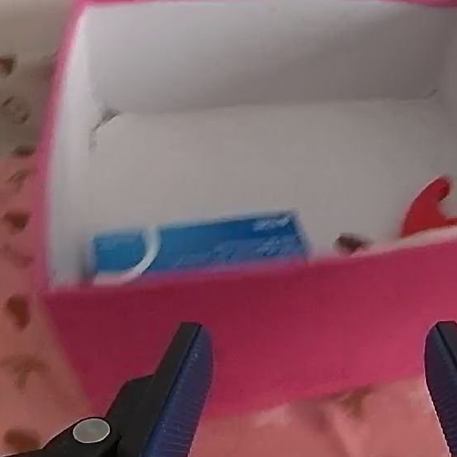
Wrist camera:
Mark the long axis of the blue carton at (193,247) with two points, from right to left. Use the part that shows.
(305,232) and (81,261)
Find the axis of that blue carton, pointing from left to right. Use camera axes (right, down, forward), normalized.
[0.98, -0.12, 0.17]
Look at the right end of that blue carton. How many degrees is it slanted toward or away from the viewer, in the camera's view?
6 deg away from the viewer
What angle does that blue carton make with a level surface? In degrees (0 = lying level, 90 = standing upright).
1 deg
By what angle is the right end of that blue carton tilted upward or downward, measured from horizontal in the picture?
7 deg upward
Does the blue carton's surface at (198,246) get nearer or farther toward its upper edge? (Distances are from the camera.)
farther
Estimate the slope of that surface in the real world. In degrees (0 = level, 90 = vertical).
4 deg
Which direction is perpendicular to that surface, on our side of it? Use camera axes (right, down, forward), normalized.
[0.04, -0.66, -0.75]
